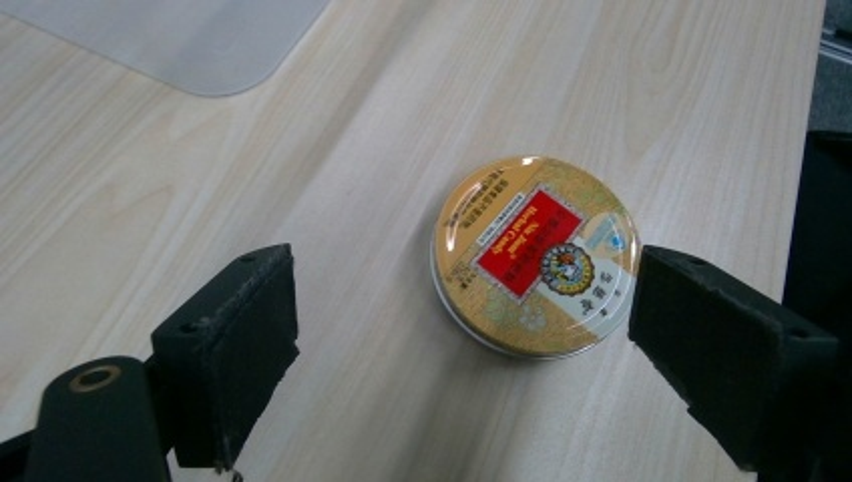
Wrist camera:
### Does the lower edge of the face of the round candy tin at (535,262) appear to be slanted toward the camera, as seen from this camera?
Yes.

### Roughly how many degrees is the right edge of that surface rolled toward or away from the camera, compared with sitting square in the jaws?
2° away from the camera.

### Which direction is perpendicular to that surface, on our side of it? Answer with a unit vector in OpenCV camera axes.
[0.03, -0.36, -0.93]

